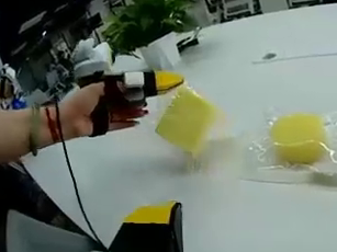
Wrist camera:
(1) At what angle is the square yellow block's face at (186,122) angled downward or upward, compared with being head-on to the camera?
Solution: up by 1 deg
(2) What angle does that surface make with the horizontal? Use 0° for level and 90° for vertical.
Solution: 57 deg
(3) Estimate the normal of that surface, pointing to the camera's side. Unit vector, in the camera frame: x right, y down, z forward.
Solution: (-0.20, 0.00, -0.98)
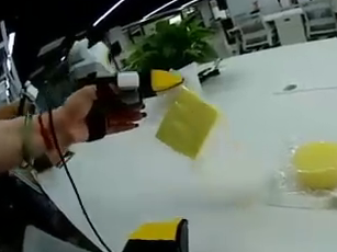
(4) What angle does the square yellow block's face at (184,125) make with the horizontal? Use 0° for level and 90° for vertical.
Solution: 63 deg
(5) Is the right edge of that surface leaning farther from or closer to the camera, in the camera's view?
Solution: closer
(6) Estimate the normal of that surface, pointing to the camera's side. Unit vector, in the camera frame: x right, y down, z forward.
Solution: (-0.30, 0.00, -0.95)
